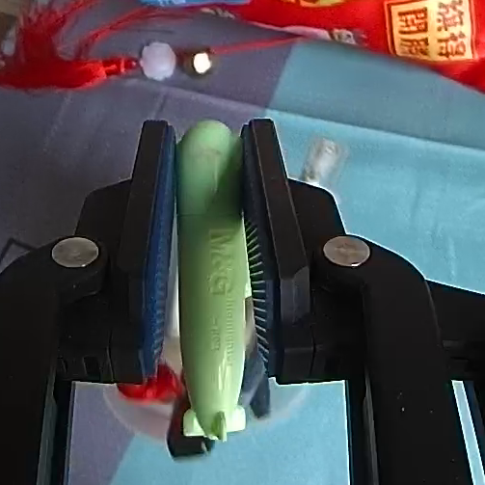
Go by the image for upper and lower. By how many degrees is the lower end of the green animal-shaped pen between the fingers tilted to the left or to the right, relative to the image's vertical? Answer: 0°
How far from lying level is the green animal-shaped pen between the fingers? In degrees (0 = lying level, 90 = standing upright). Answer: 21°
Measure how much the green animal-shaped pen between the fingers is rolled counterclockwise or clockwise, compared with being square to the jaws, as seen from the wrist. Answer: 0°
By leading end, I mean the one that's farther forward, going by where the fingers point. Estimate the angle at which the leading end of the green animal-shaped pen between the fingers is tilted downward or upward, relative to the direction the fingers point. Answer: Up by 51°
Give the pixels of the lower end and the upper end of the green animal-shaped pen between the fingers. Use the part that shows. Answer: column 213, row 440 and column 211, row 120
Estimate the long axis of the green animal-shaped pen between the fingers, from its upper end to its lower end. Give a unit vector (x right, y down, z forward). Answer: [0.02, 1.00, 0.02]
